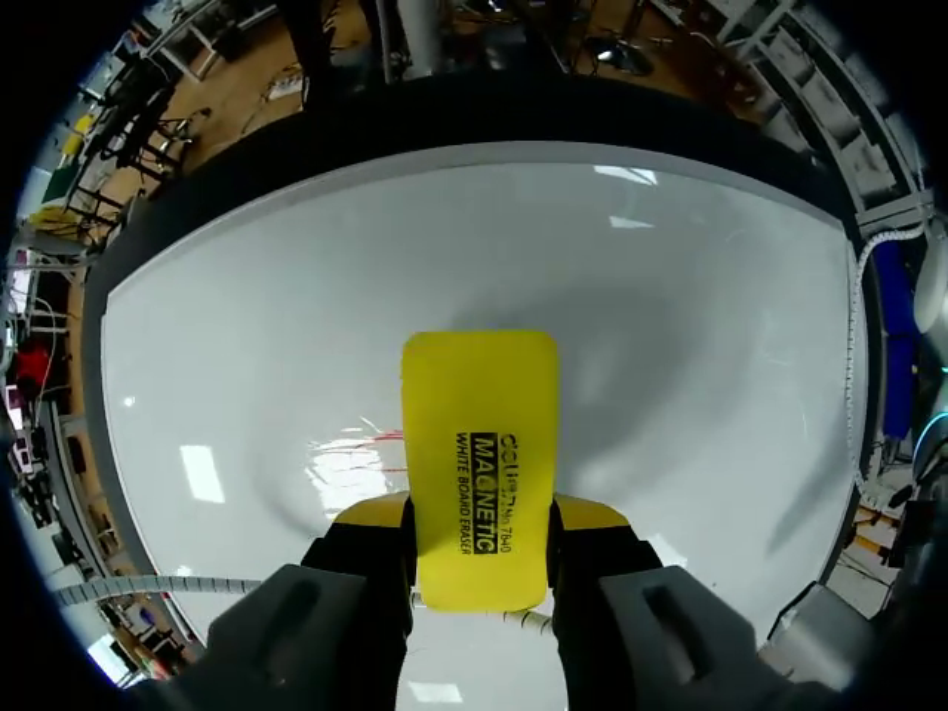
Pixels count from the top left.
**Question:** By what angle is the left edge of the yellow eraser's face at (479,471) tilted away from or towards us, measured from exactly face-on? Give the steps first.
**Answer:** Normal (right, down, forward): [-0.02, -0.05, -1.00]
Result: 0°.

